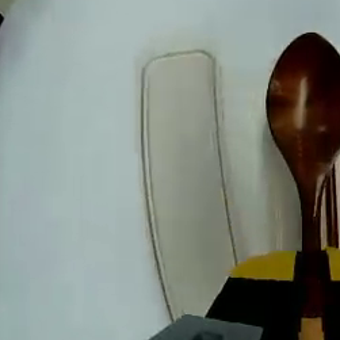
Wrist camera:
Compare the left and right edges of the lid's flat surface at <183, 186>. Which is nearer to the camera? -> The right edge
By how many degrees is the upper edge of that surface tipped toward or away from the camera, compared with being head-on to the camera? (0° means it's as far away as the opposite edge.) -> 2 degrees away from the camera
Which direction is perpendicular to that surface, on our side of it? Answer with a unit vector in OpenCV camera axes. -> x=-0.29, y=-0.09, z=-0.95
